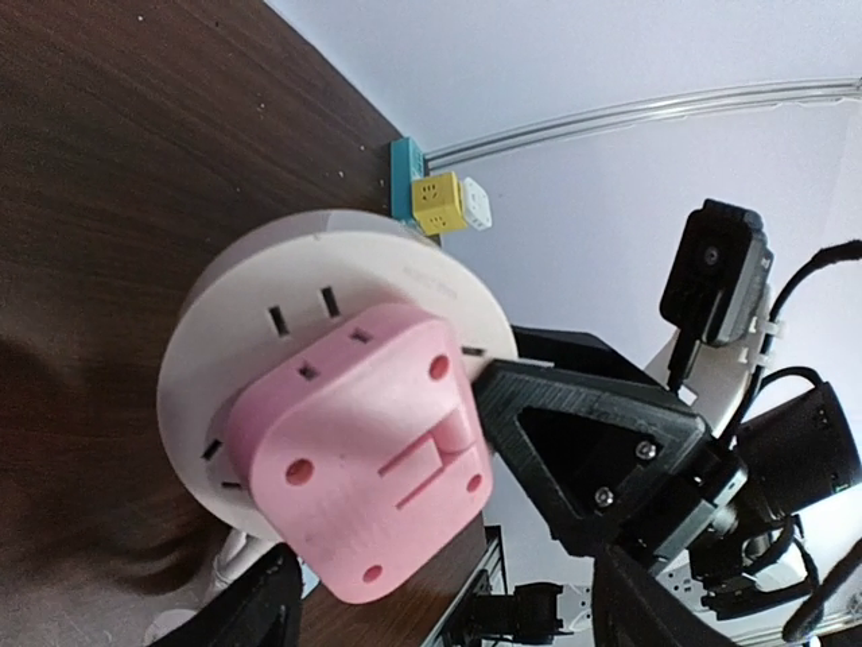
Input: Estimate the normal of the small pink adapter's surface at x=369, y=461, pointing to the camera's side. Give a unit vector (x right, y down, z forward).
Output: [0.56, 0.25, -0.79]
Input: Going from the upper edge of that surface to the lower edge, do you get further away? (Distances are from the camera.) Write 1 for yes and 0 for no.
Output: 1
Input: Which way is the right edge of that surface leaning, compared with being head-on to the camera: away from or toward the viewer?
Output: Away
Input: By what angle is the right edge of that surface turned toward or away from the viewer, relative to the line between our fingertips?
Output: Away by 36 degrees
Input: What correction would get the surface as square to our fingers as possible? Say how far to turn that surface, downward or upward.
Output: Turn it down by 4 degrees
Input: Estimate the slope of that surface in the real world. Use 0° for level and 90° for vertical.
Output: 43 degrees
